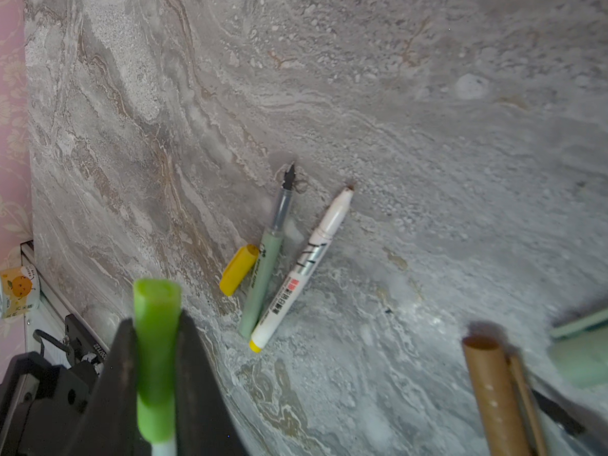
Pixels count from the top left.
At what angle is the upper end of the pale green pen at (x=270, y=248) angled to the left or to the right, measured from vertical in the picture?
16° to the right
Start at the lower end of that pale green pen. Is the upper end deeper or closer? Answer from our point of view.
Closer
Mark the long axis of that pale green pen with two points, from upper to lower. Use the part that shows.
(x=295, y=164) and (x=244, y=338)
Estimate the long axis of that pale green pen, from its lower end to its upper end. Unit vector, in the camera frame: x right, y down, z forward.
[0.31, -0.85, -0.42]
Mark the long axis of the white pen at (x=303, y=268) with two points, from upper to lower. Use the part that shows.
(x=352, y=187) and (x=253, y=351)
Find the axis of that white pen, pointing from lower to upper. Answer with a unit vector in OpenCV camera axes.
[0.45, -0.76, -0.47]
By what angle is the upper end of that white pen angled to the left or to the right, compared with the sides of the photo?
31° to the right
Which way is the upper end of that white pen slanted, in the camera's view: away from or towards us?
Towards us
